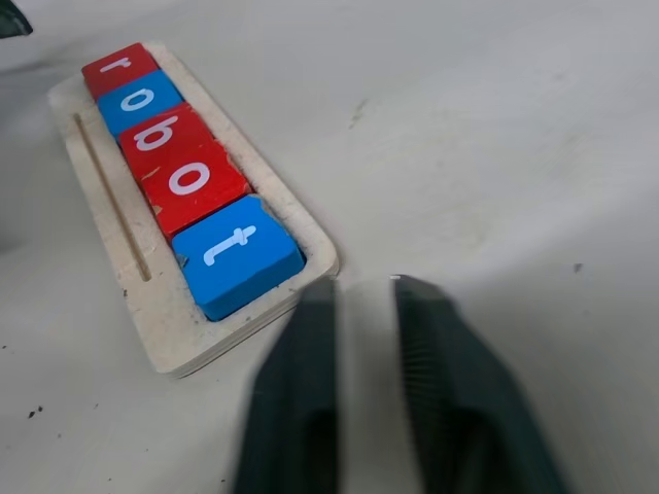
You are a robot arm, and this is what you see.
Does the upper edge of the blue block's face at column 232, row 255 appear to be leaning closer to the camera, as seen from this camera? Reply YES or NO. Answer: NO
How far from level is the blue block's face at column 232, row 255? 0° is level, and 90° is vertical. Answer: 1 deg
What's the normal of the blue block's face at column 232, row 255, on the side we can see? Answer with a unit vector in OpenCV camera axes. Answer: x=-0.16, y=-0.53, z=-0.83
